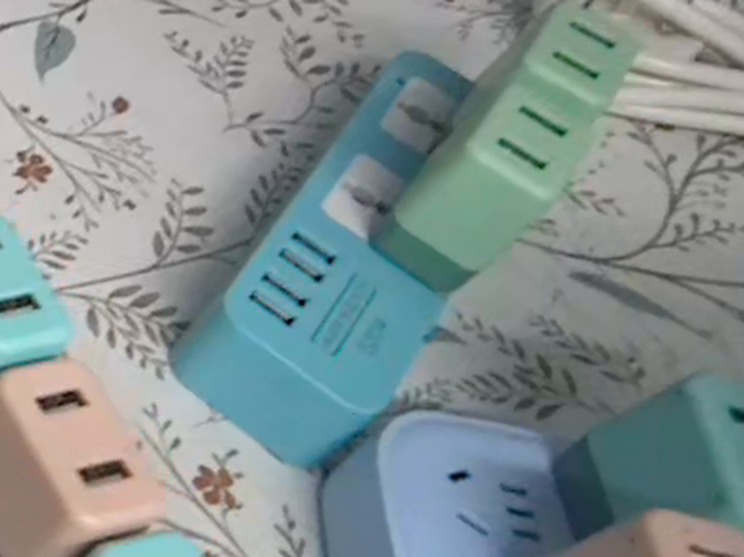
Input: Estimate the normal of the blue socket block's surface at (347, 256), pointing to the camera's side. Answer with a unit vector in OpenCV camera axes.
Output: [0.52, -0.57, -0.63]
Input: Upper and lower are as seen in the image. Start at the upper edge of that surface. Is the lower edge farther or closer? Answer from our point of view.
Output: closer
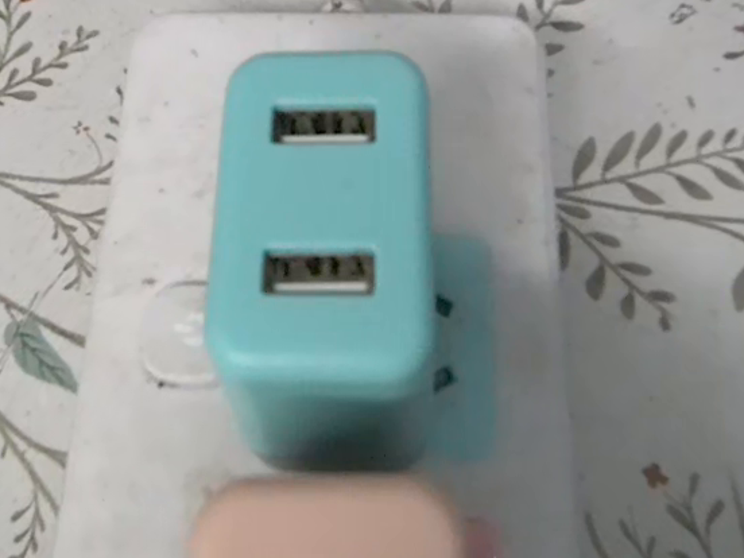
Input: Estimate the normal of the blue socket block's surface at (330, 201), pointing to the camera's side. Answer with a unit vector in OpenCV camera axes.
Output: [-0.02, -0.35, -0.94]
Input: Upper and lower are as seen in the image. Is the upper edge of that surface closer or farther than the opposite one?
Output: farther
